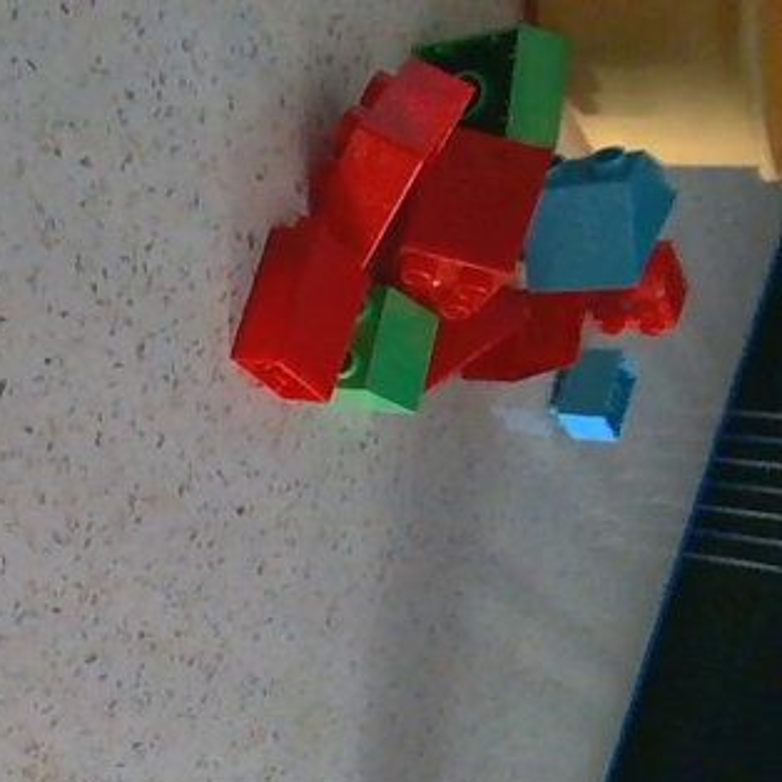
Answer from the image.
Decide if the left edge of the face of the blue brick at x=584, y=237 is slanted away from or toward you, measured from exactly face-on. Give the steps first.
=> Normal (right, down, forward): x=-0.32, y=0.65, z=-0.69
Result: Away
